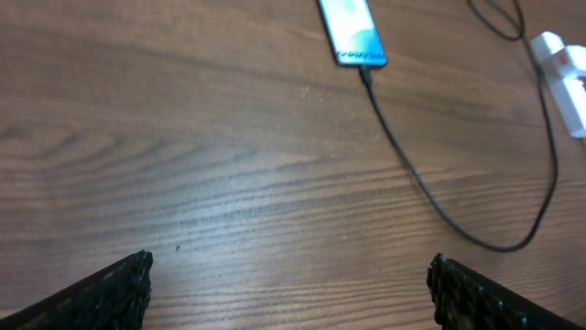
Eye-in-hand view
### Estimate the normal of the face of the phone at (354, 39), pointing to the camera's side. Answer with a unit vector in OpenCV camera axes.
x=0.34, y=-0.33, z=-0.88

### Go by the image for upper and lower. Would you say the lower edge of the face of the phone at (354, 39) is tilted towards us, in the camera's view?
Yes.

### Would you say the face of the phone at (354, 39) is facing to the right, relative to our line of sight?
Yes.

